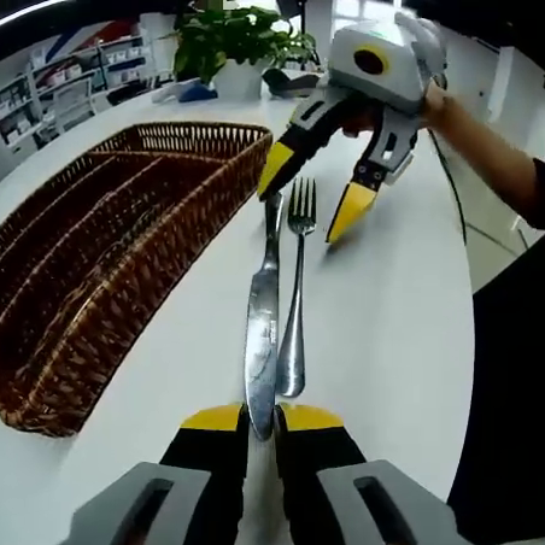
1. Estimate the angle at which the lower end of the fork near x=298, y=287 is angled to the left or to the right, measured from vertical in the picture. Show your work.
Ends: lower x=288, y=396; upper x=302, y=178
Result: to the left by 4°
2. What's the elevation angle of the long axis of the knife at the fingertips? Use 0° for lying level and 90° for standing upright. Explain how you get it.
Ends: upper x=274, y=192; lower x=253, y=438
Axis, lower to upper (right, down, forward): (0.05, -0.76, 0.64)
Up: (0.04, -0.63, -0.77)
Result: 1°
